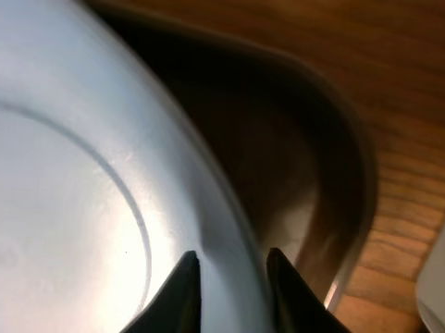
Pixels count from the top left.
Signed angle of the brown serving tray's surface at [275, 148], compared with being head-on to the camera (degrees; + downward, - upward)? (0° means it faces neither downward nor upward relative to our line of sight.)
12
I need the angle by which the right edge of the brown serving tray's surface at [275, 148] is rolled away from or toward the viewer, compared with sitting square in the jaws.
1 deg away
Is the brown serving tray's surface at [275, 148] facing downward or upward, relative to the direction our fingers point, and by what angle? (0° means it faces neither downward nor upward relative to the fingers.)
9 deg up
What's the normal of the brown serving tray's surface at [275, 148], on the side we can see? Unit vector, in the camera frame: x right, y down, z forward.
x=-0.05, y=0.27, z=-0.96
